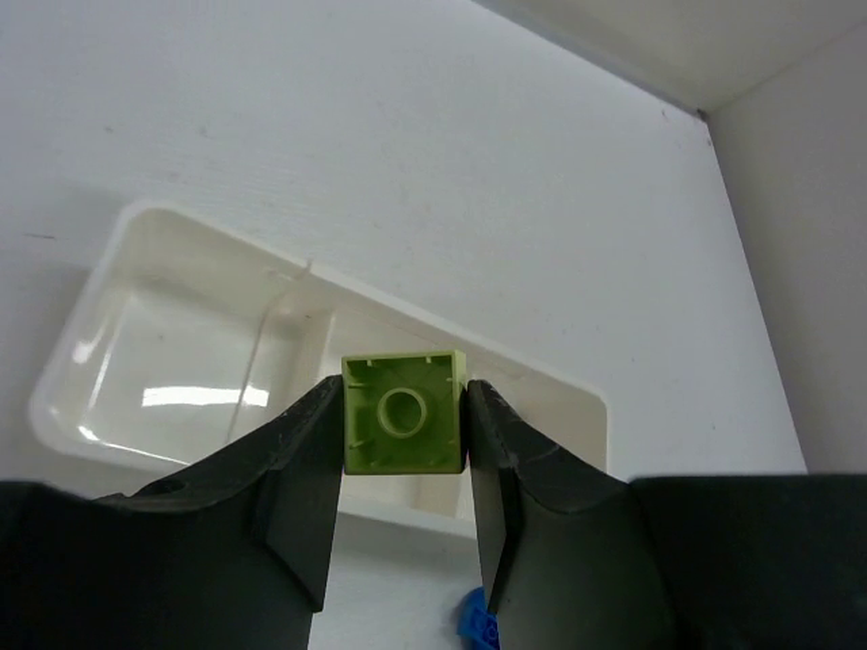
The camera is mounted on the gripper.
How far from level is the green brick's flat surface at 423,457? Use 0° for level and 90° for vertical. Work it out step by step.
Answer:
Normal (right, down, forward): (-0.12, -0.27, -0.96)
Up: (0.56, -0.28, -0.78)
Result: 41 deg
